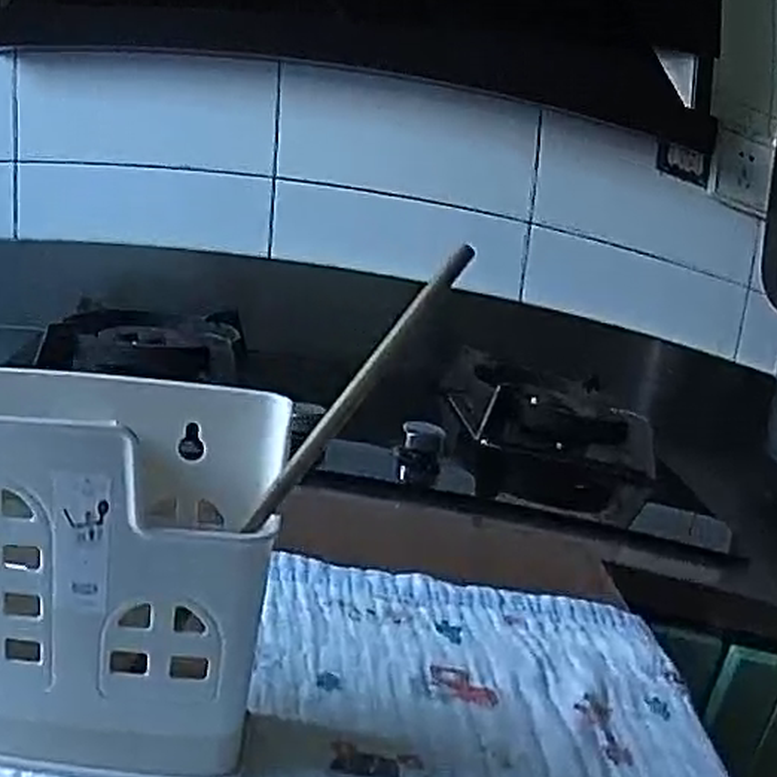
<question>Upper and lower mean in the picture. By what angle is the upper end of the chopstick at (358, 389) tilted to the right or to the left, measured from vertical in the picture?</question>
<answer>38° right.</answer>
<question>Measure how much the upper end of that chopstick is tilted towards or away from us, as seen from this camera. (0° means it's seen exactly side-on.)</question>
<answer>6° away.</answer>
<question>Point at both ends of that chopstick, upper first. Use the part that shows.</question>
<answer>(468, 245) and (245, 533)</answer>
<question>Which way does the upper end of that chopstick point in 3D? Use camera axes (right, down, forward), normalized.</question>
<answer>[0.62, -0.78, 0.12]</answer>
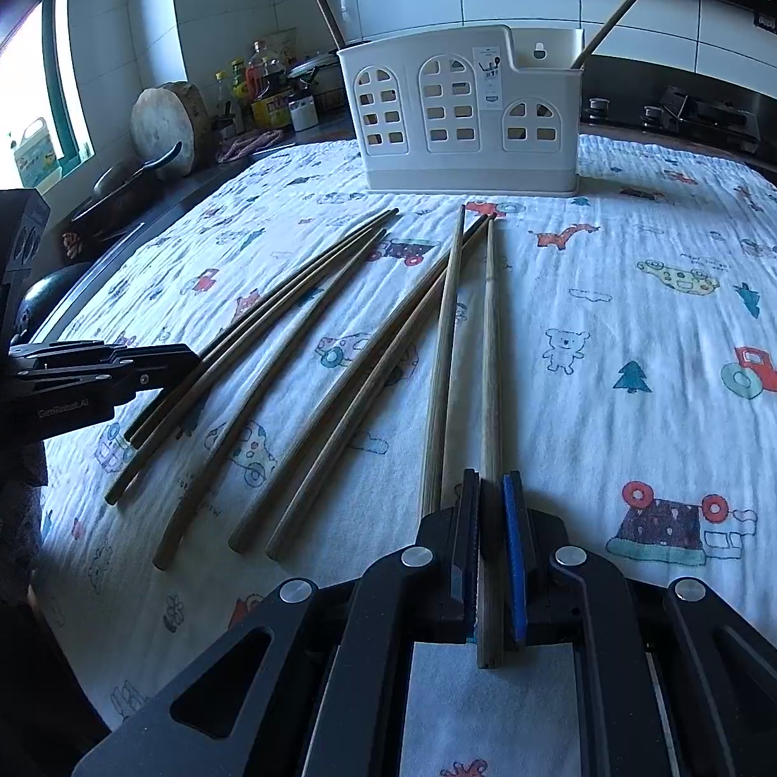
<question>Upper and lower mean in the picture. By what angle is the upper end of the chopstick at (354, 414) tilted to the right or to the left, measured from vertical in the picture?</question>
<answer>32° right.</answer>
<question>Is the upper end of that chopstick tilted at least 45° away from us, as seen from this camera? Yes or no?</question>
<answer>No.</answer>
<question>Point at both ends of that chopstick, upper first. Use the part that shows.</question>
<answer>(448, 274) and (271, 558)</answer>
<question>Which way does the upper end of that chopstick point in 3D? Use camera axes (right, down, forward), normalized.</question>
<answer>[0.47, -0.74, 0.48]</answer>
